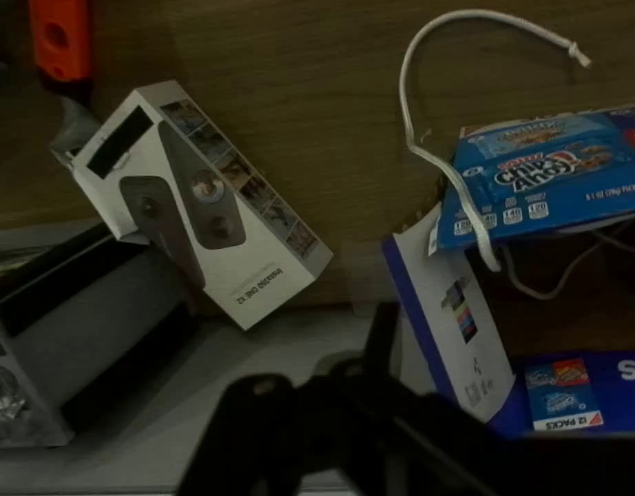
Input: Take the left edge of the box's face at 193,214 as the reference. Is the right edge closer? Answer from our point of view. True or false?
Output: true
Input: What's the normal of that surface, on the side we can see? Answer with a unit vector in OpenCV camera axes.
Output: (-0.33, 0.42, -0.85)
